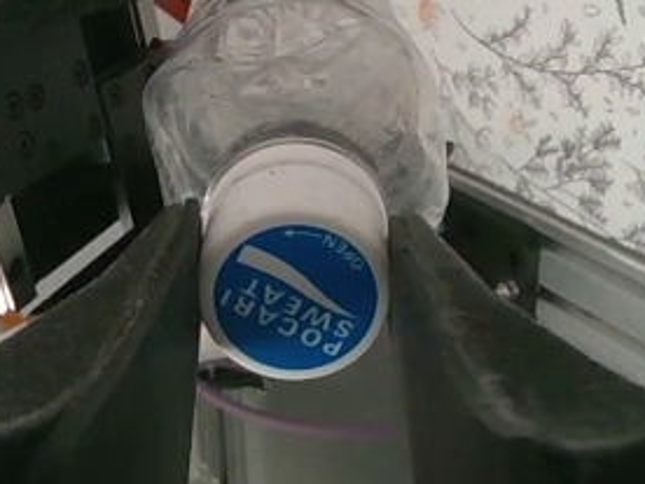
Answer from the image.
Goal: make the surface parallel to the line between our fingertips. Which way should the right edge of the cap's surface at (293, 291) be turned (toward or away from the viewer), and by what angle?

0°

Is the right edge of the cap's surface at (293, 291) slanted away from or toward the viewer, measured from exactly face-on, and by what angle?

1° toward

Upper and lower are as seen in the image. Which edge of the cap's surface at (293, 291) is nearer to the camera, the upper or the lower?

Upper

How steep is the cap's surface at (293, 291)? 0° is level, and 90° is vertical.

60°

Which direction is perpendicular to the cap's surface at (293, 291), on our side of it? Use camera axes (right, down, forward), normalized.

x=0.01, y=0.41, z=-0.91

